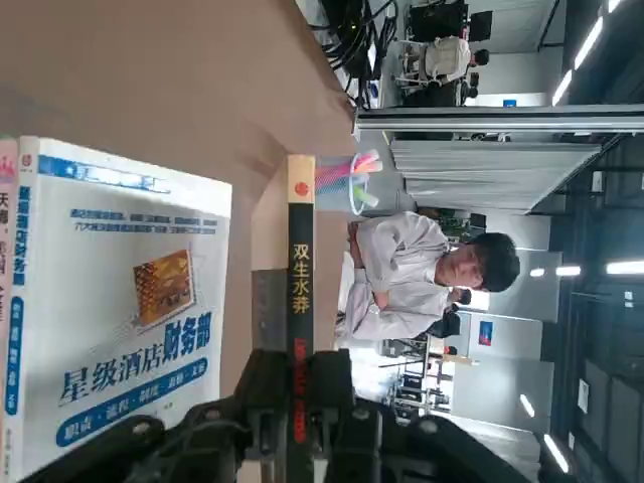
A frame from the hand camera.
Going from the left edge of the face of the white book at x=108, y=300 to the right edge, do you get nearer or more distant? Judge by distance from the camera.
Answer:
More distant.
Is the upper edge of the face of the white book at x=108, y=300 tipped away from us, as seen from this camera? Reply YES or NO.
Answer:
NO
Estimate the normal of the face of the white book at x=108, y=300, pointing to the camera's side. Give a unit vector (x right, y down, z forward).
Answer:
x=0.94, y=0.09, z=-0.34
